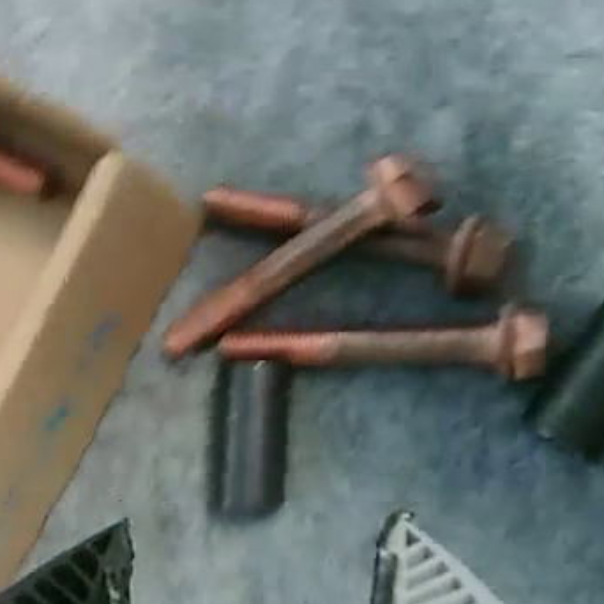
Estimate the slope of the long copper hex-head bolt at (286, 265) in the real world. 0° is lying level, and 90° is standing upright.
13°
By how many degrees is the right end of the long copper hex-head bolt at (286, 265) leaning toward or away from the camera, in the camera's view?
21° toward the camera
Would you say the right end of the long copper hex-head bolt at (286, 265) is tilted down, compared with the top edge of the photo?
No
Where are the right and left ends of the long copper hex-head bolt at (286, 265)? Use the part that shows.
(421, 173) and (162, 348)
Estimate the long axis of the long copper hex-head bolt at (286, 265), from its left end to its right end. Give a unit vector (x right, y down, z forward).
[0.79, -0.50, -0.35]
